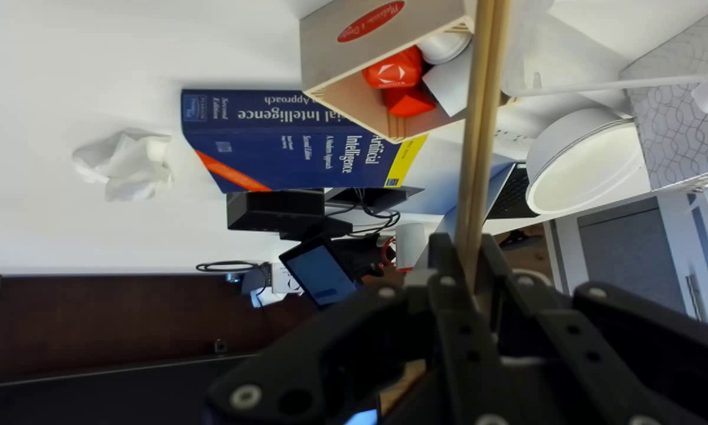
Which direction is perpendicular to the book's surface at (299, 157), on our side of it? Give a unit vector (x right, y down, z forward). x=0.08, y=0.96, z=-0.27
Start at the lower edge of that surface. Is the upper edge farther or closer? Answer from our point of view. Closer.
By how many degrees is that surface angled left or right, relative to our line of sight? Right by 6 degrees.
